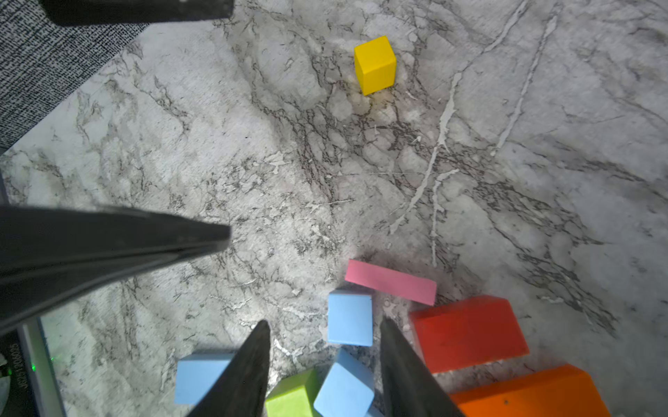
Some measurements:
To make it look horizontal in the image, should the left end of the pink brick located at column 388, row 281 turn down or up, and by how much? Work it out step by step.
Ends: left column 347, row 268; right column 435, row 295
Result: Turn it 17° down.
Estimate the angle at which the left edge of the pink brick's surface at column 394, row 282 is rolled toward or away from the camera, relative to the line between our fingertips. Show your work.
Normal (right, down, forward): x=-0.17, y=-0.10, z=-0.98
Line between the fingertips: x=1.00, y=0.01, z=0.03
Result: 11° away from the camera.
